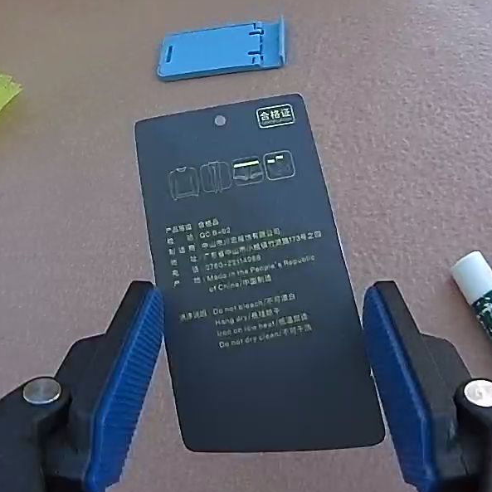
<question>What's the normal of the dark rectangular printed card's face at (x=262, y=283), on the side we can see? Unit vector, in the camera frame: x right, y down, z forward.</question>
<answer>x=-0.04, y=-0.26, z=-0.96</answer>
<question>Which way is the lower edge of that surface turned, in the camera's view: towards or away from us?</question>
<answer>towards us</answer>
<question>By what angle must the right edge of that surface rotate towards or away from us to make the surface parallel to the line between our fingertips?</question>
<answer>turn it 1 deg away from us</answer>
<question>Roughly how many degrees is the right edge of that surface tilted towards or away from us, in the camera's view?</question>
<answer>0 deg</answer>
